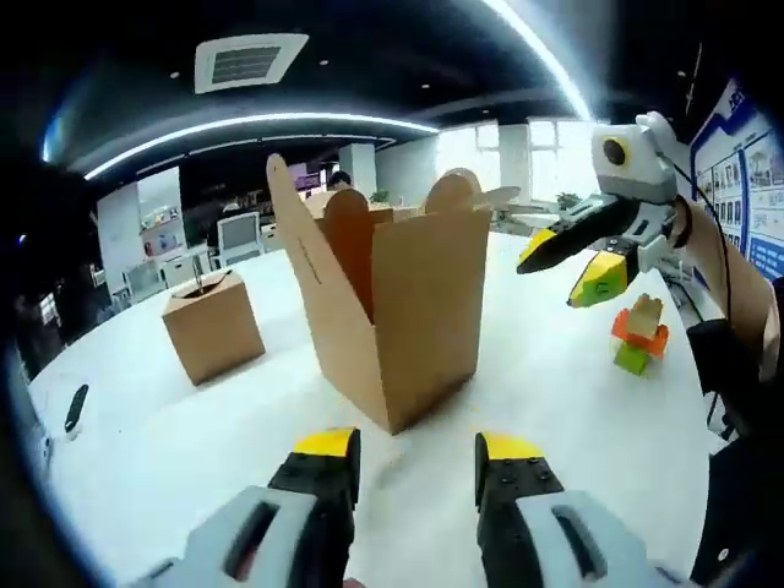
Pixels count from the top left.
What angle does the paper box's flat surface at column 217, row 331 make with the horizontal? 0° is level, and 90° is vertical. 89 degrees.
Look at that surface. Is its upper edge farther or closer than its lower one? Closer.
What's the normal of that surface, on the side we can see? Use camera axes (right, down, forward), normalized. x=0.67, y=0.22, z=-0.70
